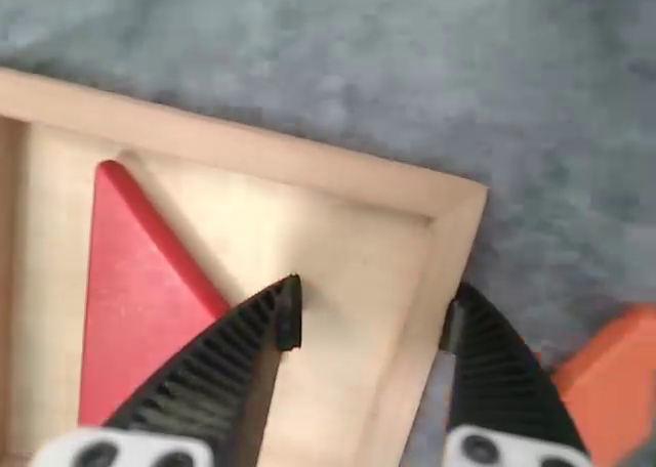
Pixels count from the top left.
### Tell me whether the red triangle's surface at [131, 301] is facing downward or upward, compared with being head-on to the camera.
Downward.

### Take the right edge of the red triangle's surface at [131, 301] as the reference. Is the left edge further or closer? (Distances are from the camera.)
Further.

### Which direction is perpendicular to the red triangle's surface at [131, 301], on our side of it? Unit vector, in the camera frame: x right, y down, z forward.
[-0.15, 0.29, -0.94]

